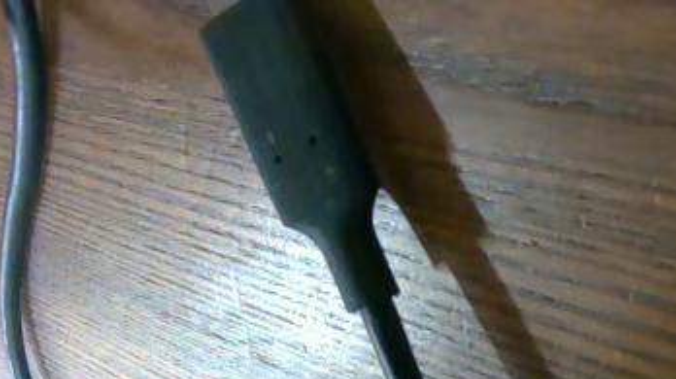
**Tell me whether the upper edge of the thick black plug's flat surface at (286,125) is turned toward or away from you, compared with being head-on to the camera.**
toward

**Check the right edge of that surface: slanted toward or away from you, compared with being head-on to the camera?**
toward

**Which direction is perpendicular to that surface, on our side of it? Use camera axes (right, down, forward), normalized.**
[-0.68, 0.16, -0.72]

